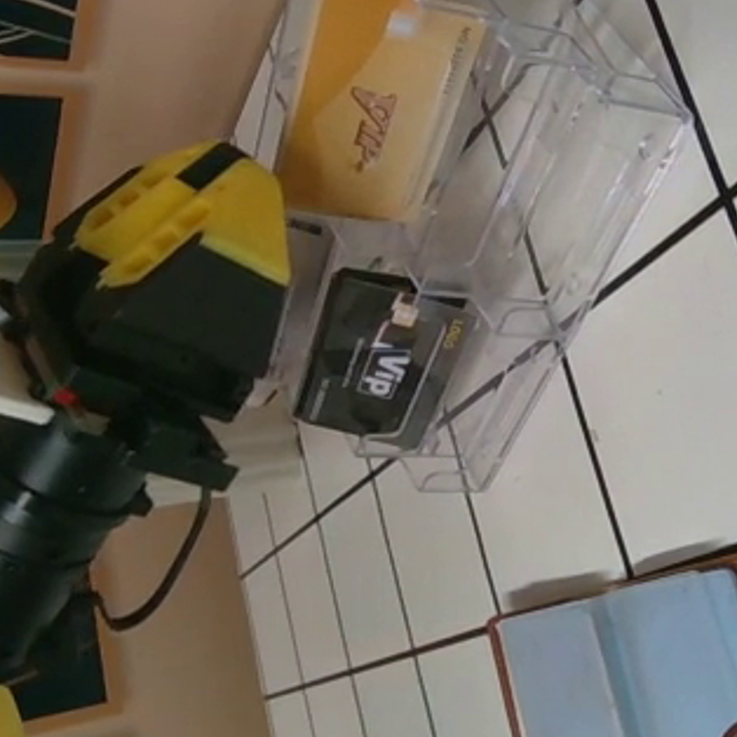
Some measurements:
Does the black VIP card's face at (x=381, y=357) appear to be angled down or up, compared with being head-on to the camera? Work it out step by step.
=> Normal (right, down, forward): (-0.08, 0.67, -0.73)
Result: down
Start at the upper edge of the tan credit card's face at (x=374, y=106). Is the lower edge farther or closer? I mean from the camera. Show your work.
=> Normal (right, down, forward): (0.04, 0.72, -0.70)
Result: farther
